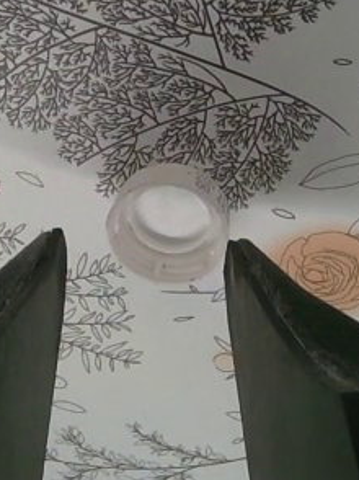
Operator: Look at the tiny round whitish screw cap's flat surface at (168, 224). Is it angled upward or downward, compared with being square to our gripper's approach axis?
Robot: upward
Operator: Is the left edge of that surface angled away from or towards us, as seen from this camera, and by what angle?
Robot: 8° away from us
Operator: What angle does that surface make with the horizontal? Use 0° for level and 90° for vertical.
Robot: 1°
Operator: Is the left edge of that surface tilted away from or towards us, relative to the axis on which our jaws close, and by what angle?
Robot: 8° away from us
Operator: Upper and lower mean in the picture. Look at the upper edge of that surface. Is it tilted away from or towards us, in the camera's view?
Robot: towards us
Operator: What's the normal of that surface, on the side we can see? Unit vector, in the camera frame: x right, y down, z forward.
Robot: x=-0.11, y=0.56, z=-0.82
